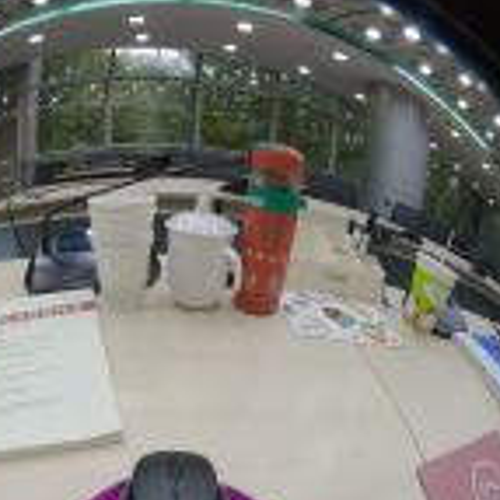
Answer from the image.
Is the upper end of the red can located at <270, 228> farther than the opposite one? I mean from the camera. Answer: no
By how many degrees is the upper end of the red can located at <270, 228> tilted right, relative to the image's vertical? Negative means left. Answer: 8
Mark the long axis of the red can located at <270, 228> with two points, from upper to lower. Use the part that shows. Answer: <279, 145> and <255, 314>
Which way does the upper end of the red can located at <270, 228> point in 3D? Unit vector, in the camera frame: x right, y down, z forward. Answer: (0.15, -0.96, -0.22)
